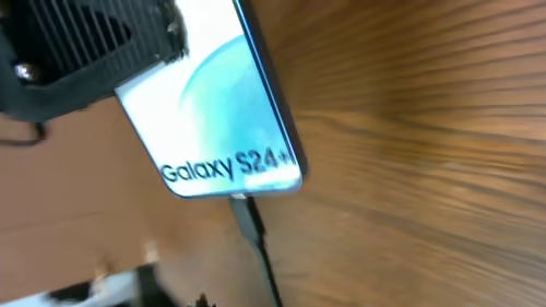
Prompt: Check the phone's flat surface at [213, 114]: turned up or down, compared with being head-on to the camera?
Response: down

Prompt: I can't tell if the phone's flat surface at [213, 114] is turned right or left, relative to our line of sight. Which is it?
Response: left

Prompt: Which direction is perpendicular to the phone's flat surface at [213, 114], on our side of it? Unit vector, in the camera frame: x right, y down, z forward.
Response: x=-0.51, y=0.40, z=-0.77

